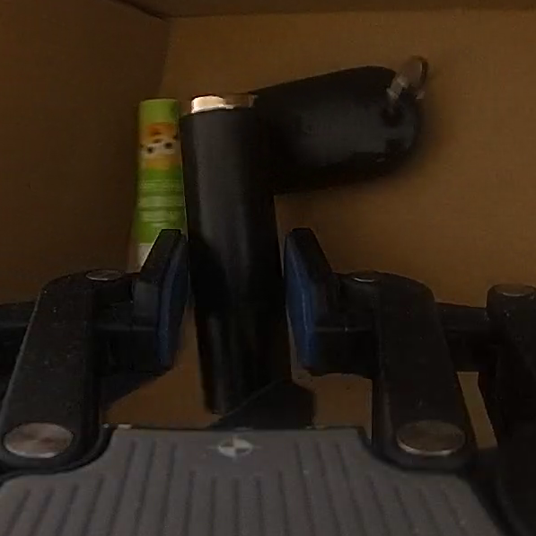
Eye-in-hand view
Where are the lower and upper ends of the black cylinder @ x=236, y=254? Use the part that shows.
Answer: x=250, y=412 and x=223, y=95
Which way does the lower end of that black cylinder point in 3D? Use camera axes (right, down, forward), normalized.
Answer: (0.09, 0.99, -0.04)
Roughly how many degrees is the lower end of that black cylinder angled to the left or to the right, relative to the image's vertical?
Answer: Right by 5°
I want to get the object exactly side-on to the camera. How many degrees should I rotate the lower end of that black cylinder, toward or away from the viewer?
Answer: Turn it away from the viewer by 4°
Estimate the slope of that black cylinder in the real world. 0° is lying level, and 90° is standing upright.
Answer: 1°
